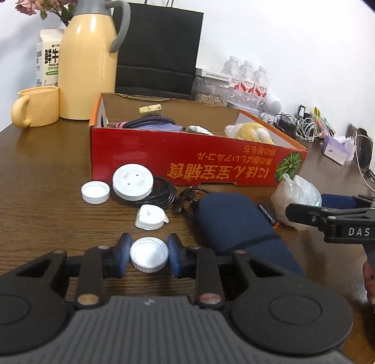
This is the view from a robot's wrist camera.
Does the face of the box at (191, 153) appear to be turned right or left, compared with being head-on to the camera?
right

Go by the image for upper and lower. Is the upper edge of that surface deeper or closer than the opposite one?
closer

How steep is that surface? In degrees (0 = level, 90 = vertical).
87 degrees

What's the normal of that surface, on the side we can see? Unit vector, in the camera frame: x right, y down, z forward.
(0.31, 0.59, -0.74)

